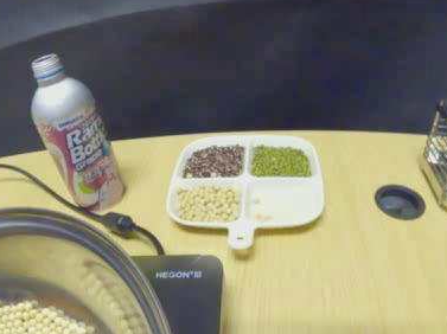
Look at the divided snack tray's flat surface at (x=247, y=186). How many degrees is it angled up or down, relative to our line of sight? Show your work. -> Normal (right, down, forward): x=-0.14, y=-0.79, z=-0.60
Result: up by 49°
